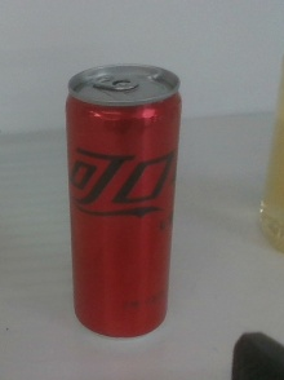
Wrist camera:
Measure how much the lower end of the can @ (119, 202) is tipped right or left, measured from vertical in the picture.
right by 3°
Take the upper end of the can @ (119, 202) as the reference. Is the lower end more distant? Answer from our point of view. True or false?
true
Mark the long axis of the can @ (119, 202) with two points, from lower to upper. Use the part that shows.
(127, 336) and (112, 65)
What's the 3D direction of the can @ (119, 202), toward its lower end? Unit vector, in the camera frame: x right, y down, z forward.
[0.03, 0.87, 0.49]
